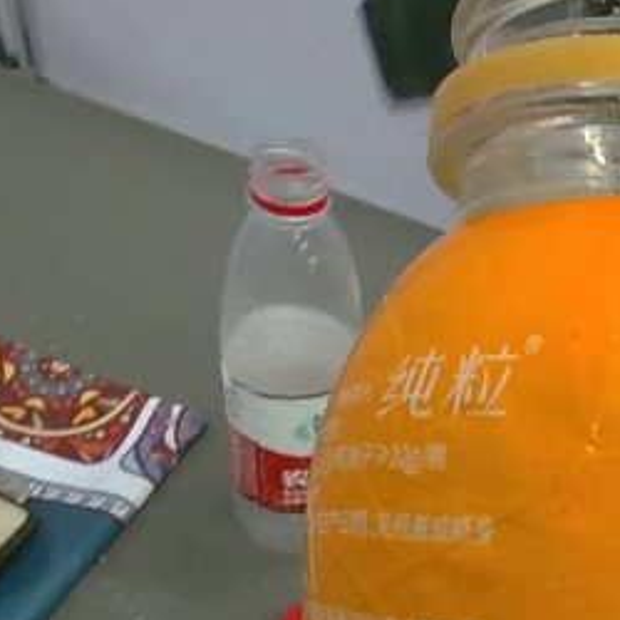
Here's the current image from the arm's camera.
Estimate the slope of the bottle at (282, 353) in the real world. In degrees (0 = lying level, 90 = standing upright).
80 deg

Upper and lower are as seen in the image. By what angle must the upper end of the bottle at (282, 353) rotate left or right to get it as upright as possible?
Turn it 5 deg left

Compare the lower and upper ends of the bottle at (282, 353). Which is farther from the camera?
The lower end

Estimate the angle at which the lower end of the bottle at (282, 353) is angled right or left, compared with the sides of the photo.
6 deg left

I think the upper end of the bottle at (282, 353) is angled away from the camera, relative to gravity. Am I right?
Yes

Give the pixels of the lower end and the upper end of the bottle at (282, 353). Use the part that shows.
(262, 551) and (304, 144)

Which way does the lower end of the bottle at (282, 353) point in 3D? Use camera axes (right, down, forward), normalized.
(-0.13, 0.85, 0.51)

